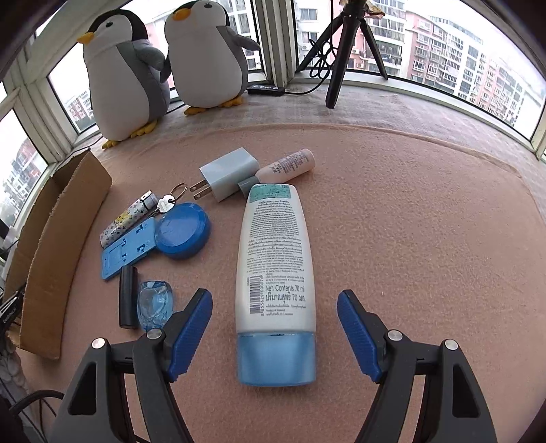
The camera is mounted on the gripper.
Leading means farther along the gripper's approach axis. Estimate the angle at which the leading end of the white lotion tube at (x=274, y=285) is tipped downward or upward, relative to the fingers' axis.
43° up
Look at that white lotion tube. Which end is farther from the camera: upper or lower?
upper
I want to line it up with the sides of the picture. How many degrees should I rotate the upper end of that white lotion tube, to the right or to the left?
turn it 2° right
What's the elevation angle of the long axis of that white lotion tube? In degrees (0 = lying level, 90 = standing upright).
1°
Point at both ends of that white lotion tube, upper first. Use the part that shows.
(x=272, y=184) and (x=277, y=386)
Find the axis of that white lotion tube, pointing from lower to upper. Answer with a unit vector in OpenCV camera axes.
[-0.02, -0.81, 0.59]
